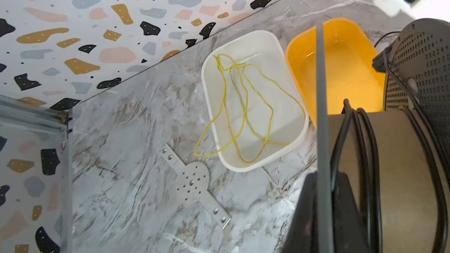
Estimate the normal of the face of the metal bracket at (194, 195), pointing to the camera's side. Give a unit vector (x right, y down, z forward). (-0.43, -0.22, -0.87)
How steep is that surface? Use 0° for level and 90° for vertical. 3 degrees
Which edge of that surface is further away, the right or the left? The left edge
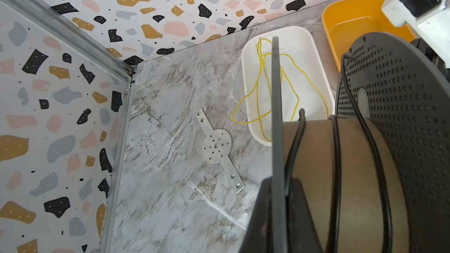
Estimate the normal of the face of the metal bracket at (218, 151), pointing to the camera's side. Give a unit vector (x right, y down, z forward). (-0.39, -0.33, -0.86)
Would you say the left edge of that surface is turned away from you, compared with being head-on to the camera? Yes
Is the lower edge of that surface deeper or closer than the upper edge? Closer
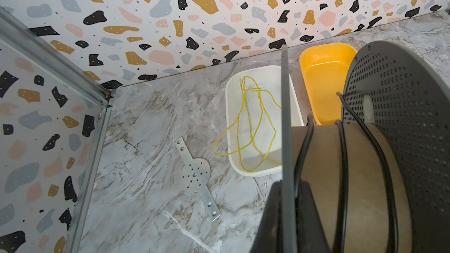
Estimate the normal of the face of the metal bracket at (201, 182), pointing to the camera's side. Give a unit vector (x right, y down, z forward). (-0.25, -0.41, -0.88)
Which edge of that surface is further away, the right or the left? The left edge
